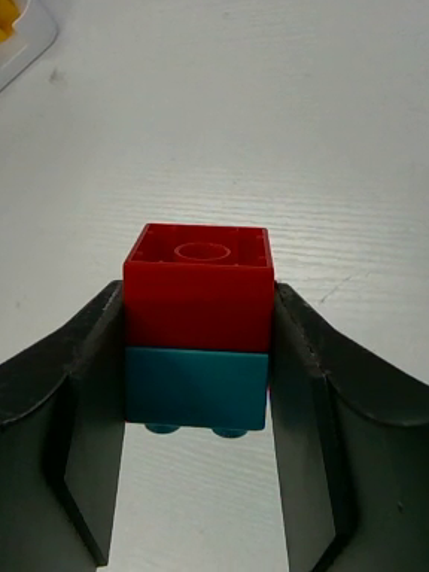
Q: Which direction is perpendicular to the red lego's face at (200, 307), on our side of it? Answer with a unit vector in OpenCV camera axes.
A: [-0.02, 0.28, -0.96]
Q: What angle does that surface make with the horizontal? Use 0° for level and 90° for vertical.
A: 36 degrees
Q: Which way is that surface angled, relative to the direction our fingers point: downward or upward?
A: upward
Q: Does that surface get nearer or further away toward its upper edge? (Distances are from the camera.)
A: nearer
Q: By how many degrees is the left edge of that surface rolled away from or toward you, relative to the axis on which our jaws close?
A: away from me by 2 degrees
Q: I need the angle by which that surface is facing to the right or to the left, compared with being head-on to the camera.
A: to the left by 3 degrees
